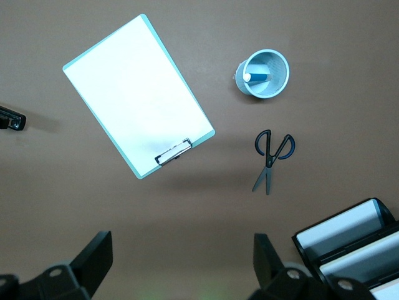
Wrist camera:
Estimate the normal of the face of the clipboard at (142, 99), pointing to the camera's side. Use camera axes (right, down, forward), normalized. [0.02, 0.20, -0.98]
